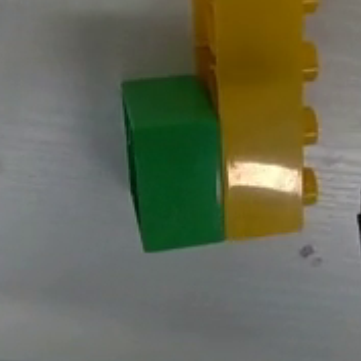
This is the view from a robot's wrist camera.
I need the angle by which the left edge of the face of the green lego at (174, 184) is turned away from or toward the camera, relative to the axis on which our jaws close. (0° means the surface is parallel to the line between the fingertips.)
9° toward

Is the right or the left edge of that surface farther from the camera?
right

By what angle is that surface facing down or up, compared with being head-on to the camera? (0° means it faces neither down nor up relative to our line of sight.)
24° down

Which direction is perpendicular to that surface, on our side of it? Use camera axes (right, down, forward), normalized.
[0.13, 0.40, -0.91]

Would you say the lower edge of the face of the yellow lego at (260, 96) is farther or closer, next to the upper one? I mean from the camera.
farther

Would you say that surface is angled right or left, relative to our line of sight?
right

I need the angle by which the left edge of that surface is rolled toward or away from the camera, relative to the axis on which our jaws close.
10° toward

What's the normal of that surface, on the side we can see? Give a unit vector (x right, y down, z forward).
[0.14, 0.41, -0.90]

